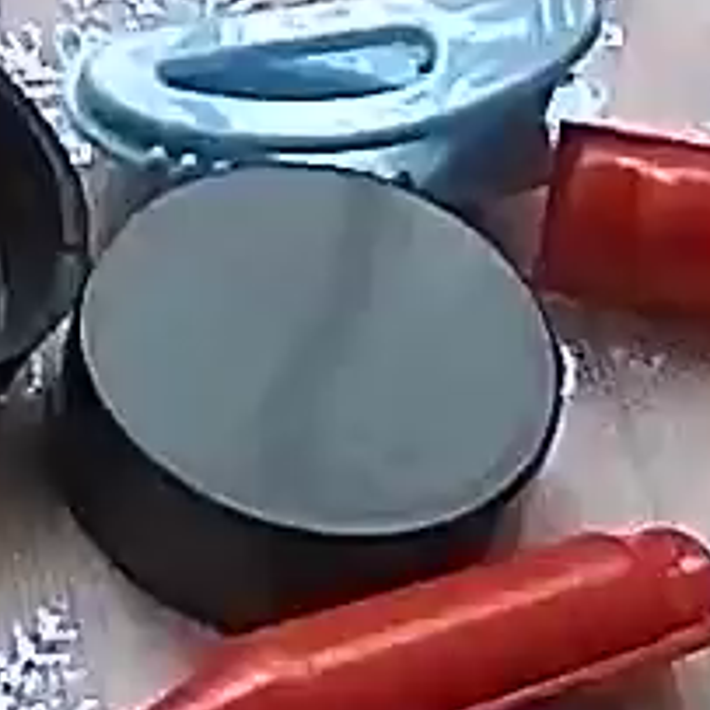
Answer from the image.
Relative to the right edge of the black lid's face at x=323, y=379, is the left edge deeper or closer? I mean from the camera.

closer

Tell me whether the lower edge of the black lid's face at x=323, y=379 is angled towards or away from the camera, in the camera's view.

towards

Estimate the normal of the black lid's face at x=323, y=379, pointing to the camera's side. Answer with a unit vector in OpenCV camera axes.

x=0.22, y=-0.62, z=-0.75

